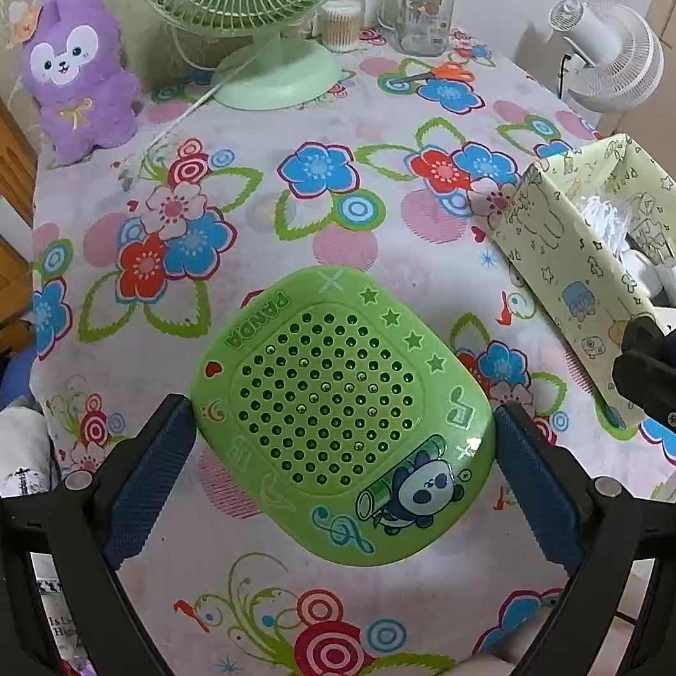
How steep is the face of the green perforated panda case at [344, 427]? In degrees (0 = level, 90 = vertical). 11°
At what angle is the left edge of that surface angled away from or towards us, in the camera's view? 0°
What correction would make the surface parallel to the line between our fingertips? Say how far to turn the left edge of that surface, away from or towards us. turn it 1° towards us
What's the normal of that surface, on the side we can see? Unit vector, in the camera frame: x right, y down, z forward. x=-0.02, y=-0.19, z=-0.98
